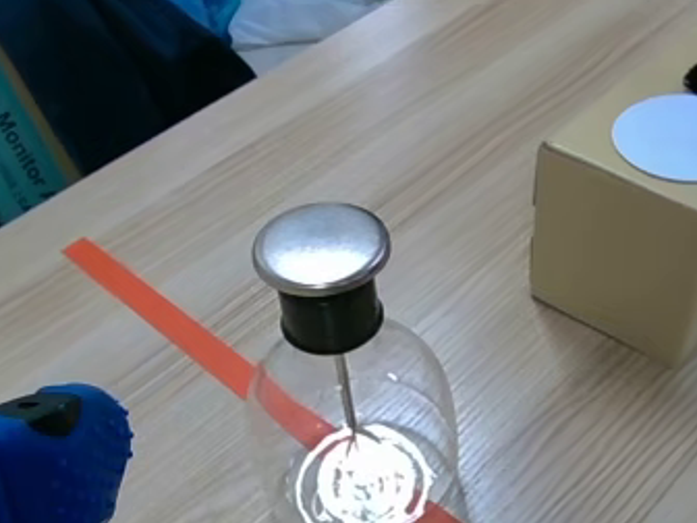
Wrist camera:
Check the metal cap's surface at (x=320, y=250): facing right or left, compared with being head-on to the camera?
left
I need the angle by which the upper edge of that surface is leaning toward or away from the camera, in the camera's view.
away by 49°
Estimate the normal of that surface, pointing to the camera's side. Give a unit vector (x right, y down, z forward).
(-0.11, -0.74, -0.66)
